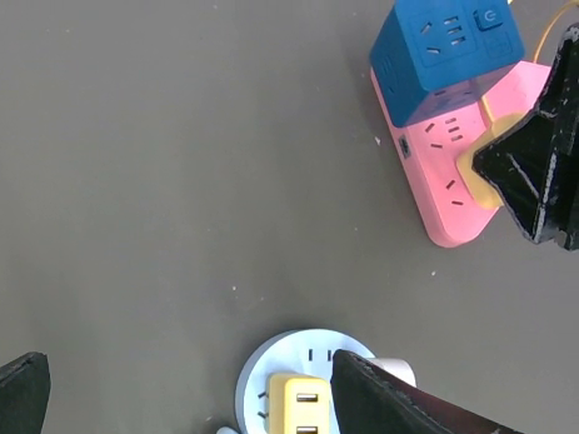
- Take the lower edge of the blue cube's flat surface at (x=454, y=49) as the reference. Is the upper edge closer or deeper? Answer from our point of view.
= deeper
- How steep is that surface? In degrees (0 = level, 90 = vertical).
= 12 deg
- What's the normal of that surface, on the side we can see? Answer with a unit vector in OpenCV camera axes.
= [0.06, -0.16, -0.98]
